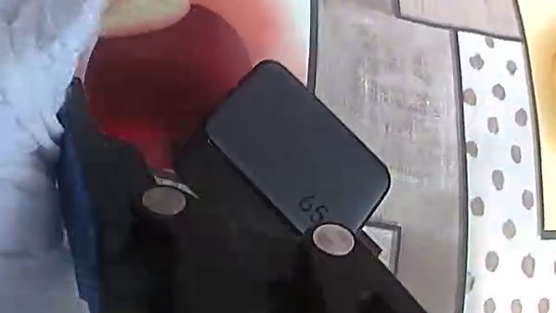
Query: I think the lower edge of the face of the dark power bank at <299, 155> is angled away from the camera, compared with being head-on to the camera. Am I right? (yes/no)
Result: No.
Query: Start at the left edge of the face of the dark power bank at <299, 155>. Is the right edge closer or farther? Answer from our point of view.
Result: Farther.
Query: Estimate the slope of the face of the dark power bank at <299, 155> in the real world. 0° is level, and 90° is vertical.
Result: 2°.
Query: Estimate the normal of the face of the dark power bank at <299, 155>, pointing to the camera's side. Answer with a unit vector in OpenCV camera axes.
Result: [0.38, -0.33, -0.87]
